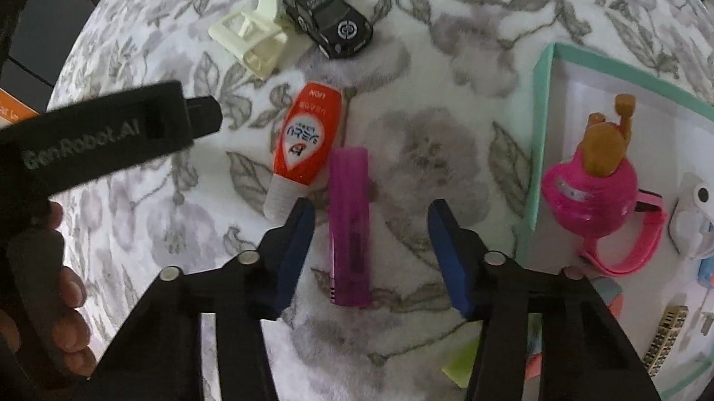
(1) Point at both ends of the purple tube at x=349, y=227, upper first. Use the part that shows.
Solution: x=349, y=147 and x=351, y=307
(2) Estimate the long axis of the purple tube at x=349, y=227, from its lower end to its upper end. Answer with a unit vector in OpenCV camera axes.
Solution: x=0.00, y=-1.00, z=0.06
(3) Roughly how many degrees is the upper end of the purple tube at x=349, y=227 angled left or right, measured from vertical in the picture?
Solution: 0°
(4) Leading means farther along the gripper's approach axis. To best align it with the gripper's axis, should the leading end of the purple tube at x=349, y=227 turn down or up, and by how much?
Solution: Turn it down by 57°
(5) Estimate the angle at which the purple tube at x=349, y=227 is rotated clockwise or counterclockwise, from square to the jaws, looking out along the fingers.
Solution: Counterclockwise by 1°
